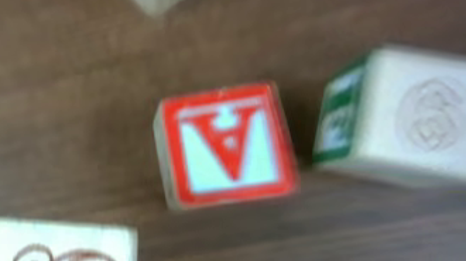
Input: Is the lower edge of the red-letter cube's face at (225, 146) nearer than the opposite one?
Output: yes
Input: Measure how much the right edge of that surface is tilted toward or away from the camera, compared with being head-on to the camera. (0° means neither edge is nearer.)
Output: 12 deg away
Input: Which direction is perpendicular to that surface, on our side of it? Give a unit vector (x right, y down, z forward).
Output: [0.22, -0.17, -0.96]
